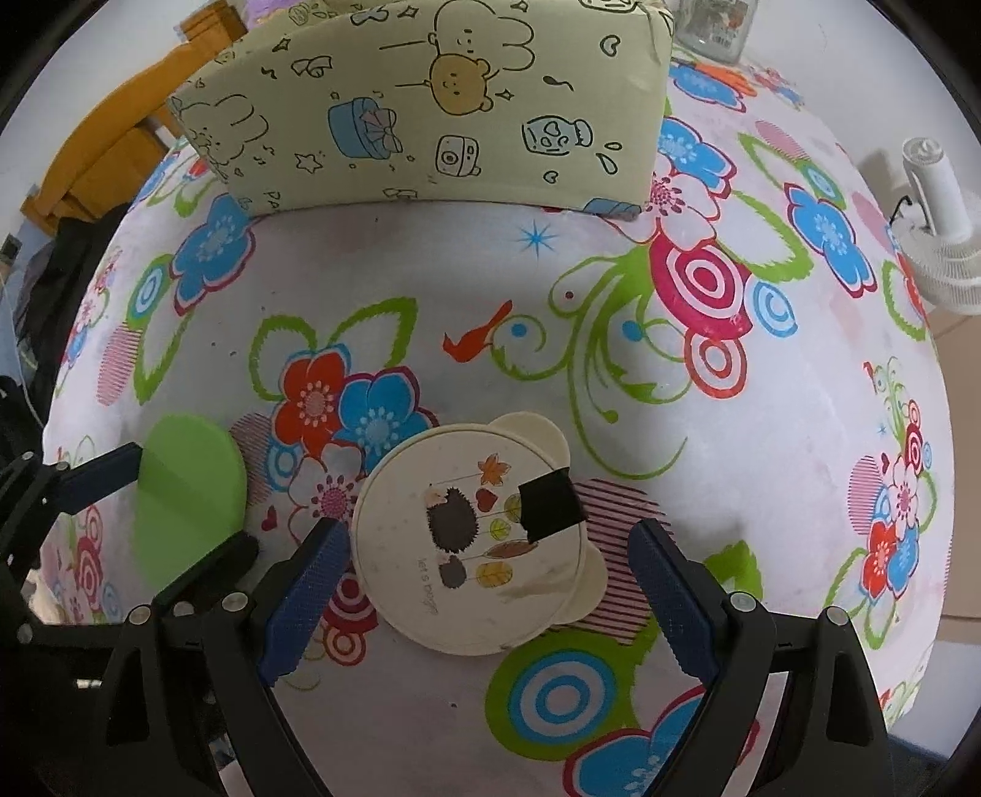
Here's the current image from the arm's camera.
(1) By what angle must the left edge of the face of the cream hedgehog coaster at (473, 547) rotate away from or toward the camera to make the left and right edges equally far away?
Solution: Turn it 6° toward the camera
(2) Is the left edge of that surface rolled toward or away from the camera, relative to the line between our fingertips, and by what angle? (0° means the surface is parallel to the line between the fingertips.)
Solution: 4° away
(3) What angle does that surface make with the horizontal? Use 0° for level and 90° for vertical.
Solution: 2°
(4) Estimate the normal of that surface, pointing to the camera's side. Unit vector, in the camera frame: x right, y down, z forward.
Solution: [-0.06, -0.30, -0.95]
